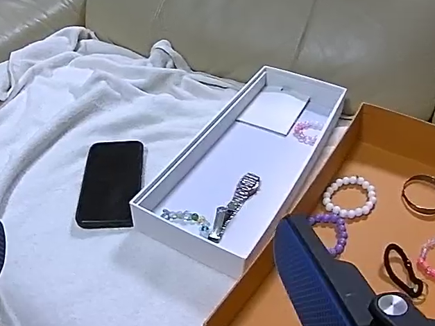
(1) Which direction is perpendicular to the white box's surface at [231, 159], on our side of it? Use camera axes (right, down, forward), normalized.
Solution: x=0.01, y=-0.75, z=-0.67
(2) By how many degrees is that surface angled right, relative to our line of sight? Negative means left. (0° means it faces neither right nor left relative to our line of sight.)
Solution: 3
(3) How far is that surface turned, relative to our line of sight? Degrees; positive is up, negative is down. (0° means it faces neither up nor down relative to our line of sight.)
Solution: 49
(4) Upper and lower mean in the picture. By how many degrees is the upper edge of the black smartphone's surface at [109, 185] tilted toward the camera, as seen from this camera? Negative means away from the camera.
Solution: -45
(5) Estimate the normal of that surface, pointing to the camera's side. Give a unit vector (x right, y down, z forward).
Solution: x=0.05, y=-0.74, z=-0.67
